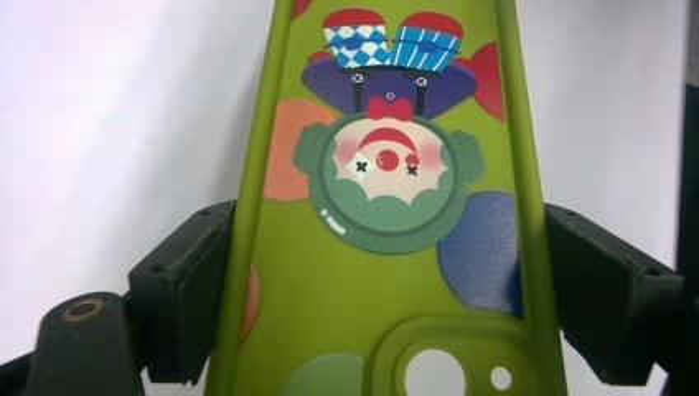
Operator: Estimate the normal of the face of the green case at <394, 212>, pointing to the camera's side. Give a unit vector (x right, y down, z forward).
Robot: (-0.02, -0.29, -0.96)
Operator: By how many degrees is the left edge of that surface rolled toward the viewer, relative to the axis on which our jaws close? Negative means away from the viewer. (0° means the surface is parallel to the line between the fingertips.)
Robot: -1
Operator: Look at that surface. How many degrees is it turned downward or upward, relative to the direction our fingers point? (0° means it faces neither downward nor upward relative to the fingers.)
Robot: Up by 34 degrees.
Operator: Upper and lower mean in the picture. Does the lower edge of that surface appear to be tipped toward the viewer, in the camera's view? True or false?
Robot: True.
